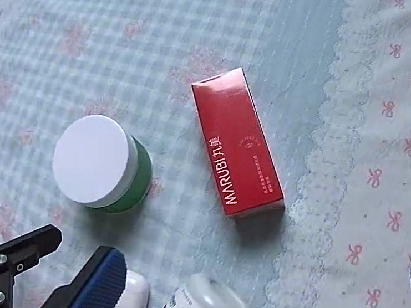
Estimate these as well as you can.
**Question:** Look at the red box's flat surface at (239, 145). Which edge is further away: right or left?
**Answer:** The left edge

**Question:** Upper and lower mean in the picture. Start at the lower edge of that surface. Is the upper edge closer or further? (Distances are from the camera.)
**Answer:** Further

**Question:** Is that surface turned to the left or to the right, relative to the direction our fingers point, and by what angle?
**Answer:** 6° to the left

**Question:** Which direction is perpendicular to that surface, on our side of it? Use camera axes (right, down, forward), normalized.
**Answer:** x=-0.26, y=-0.26, z=-0.93

